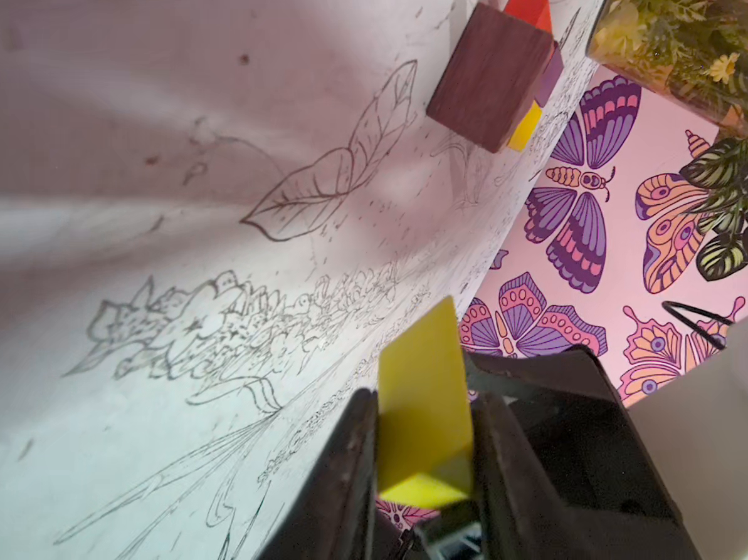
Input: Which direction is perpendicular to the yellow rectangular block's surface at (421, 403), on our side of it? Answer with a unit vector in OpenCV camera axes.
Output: (-0.65, -0.44, -0.61)
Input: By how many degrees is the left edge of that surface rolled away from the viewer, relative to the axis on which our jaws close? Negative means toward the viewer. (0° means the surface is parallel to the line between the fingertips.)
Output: 35
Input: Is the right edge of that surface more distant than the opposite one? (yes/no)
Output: no
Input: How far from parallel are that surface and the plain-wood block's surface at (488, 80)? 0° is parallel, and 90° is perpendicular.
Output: 42 degrees
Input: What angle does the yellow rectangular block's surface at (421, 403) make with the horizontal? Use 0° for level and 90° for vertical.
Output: 55 degrees
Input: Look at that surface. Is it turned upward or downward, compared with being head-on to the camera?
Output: up
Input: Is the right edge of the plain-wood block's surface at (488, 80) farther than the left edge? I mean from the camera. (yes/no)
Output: no
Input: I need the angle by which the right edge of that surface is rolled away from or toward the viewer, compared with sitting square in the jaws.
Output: toward by 19 degrees
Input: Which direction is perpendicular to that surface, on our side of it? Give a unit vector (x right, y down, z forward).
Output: (-0.44, 0.19, -0.87)
